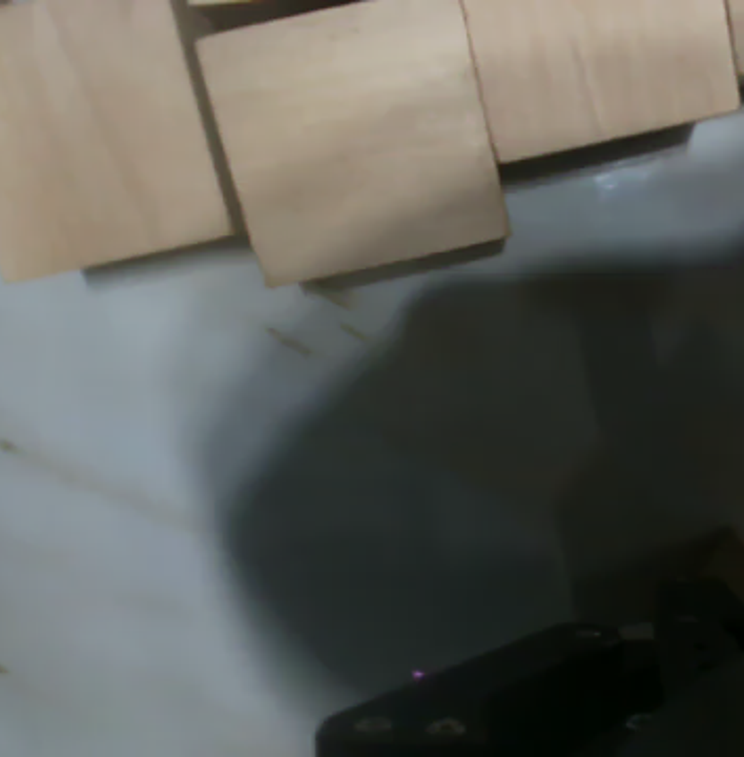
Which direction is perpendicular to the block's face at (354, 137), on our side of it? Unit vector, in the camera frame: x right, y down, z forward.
[-0.12, 0.21, -0.97]
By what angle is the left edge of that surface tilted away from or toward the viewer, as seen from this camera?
8° away.
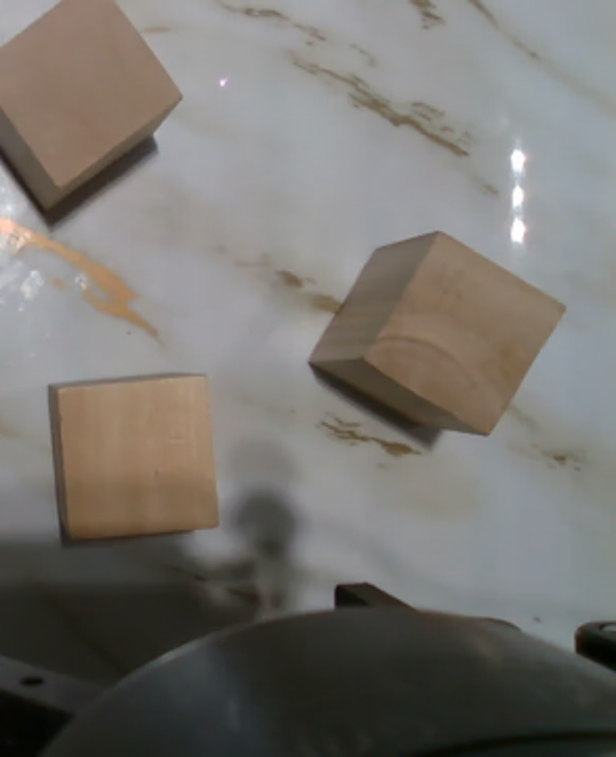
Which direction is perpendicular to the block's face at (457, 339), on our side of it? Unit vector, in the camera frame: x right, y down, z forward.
[0.29, 0.02, -0.96]
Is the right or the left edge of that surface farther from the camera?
Right.
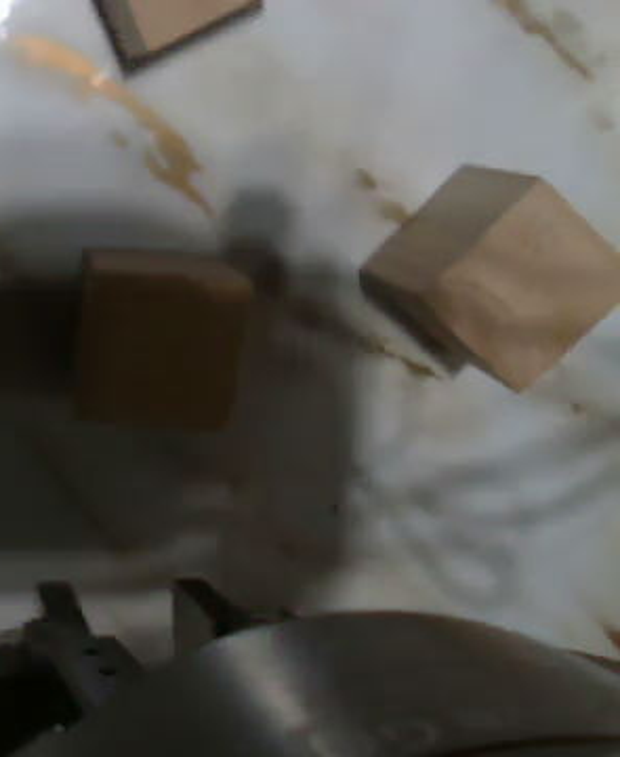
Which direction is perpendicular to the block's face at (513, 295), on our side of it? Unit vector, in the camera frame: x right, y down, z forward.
[0.27, 0.28, -0.92]
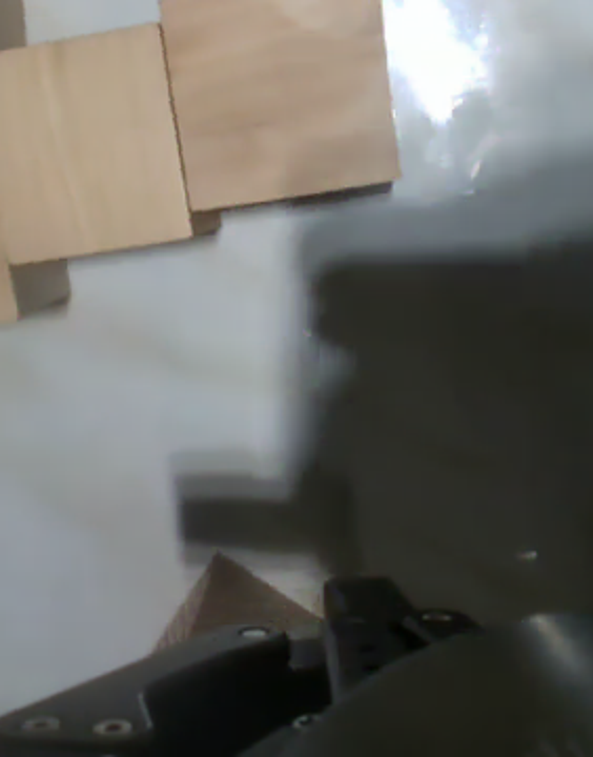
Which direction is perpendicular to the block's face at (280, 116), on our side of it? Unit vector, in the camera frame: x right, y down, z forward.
[-0.07, 0.21, -0.97]
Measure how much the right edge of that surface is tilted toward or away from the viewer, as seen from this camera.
5° toward.
